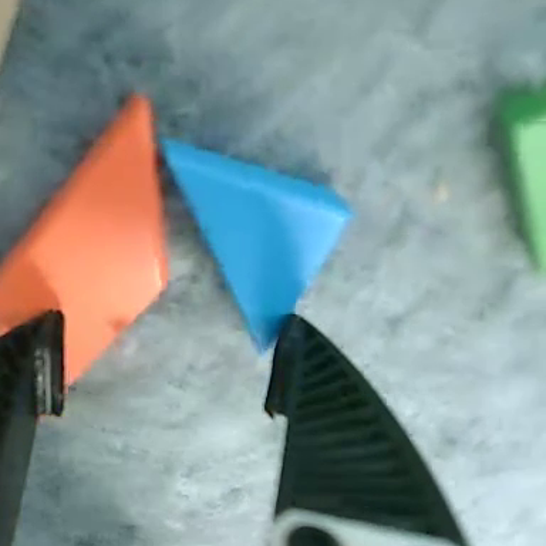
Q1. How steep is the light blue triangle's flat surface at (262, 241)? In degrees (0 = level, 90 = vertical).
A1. 2°.

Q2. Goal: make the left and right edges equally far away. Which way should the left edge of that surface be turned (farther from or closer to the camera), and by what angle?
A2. Turn it farther from the camera by 10°.

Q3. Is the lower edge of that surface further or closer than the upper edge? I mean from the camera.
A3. Further.

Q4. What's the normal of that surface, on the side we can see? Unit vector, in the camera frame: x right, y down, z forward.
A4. x=0.16, y=0.58, z=-0.80

